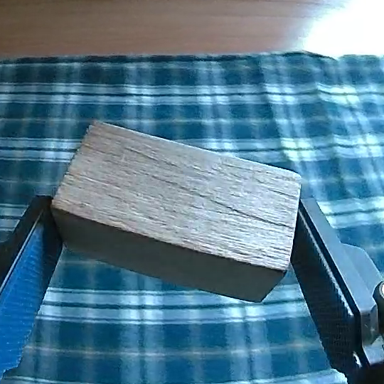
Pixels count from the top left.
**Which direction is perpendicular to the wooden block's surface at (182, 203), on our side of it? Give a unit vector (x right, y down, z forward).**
[0.09, -0.45, -0.89]

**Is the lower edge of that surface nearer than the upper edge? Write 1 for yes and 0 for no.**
1

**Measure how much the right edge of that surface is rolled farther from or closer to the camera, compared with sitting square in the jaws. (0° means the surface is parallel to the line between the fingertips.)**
2 degrees farther

